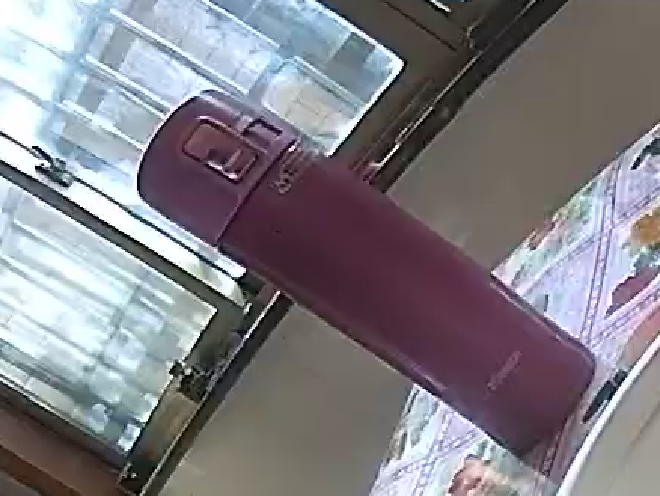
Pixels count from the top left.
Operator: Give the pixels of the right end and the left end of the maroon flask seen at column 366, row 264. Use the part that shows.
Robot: column 569, row 413 and column 158, row 130
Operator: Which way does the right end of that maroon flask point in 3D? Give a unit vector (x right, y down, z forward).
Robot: (0.81, 0.58, 0.05)
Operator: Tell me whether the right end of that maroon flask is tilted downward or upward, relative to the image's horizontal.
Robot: down
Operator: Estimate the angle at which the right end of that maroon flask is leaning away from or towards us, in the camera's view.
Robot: 6 degrees away
